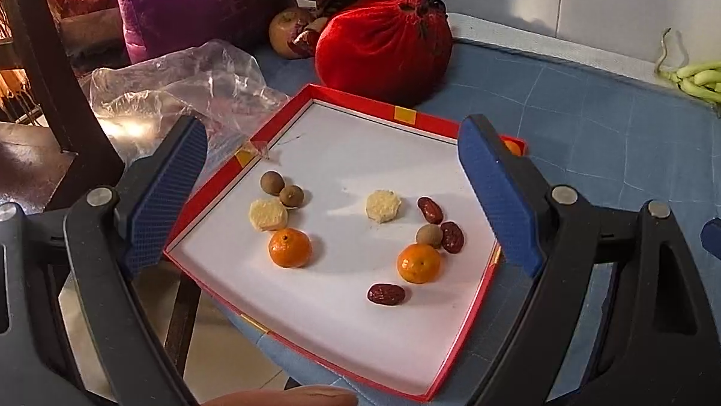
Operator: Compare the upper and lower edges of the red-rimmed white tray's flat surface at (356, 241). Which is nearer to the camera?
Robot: the lower edge
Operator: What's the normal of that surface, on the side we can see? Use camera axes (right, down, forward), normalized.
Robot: (-0.05, -0.53, -0.85)
